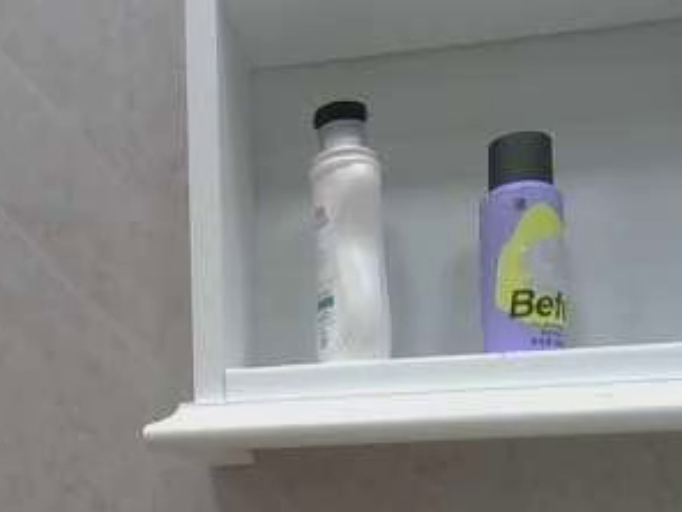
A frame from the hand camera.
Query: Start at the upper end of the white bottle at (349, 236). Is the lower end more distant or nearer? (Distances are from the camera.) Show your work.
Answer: Ends: lower (354, 360); upper (344, 101)
Axis, upper to lower (right, down, forward): x=0.05, y=0.94, z=-0.33
Result: Nearer
